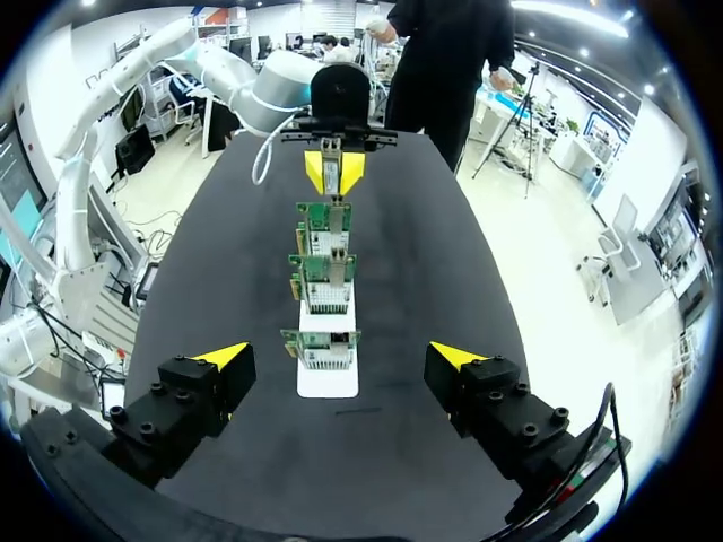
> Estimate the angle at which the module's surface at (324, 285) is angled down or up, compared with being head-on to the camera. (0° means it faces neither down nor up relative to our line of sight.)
58 degrees down.
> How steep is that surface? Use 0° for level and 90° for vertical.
88 degrees.
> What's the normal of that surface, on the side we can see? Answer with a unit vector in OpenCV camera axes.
[0.06, 0.82, -0.57]
